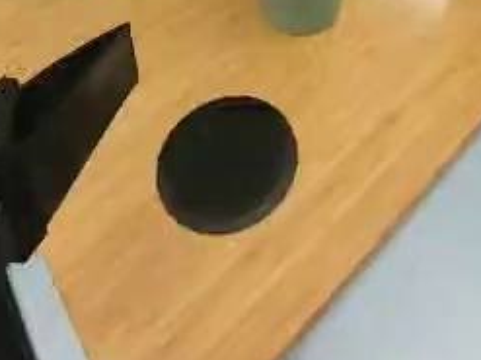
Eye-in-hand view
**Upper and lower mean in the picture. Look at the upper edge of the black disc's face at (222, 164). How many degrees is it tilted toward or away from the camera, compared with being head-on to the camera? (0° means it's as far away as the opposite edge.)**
Away by 27°

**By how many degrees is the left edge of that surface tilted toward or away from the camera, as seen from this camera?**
Away by 9°

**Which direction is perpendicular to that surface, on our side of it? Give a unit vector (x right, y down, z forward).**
(-0.11, -0.43, -0.90)

